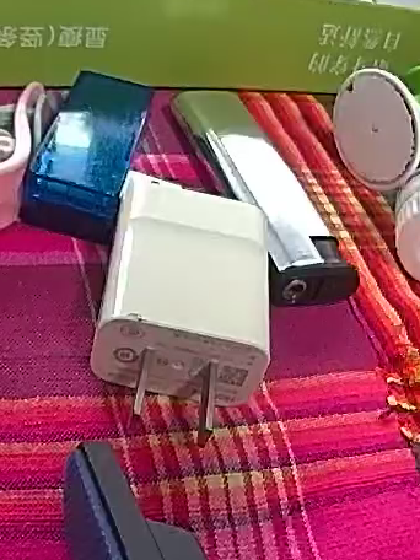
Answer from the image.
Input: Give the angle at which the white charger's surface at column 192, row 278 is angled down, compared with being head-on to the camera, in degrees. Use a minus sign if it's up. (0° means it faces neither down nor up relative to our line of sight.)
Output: -44
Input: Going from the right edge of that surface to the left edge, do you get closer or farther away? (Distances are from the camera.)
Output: Closer.
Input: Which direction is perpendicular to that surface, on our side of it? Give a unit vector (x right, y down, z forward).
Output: x=0.26, y=-0.67, z=-0.70
